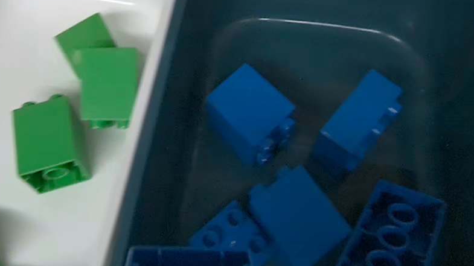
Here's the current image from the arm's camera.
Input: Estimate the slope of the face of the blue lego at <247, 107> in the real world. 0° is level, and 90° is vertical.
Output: 1 degree
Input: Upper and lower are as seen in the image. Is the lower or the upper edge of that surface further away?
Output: The upper edge
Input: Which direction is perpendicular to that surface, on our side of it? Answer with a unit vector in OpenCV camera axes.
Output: [0.01, -0.41, -0.91]
